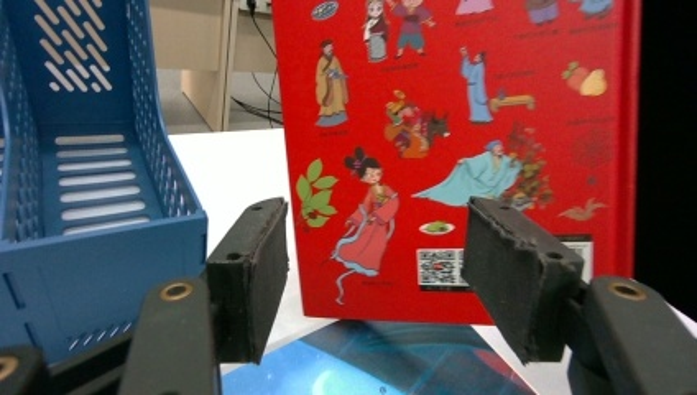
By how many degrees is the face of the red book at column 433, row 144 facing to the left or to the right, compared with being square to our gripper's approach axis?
15° left
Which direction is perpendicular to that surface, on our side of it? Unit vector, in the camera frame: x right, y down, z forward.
(-0.25, 0.18, -0.95)
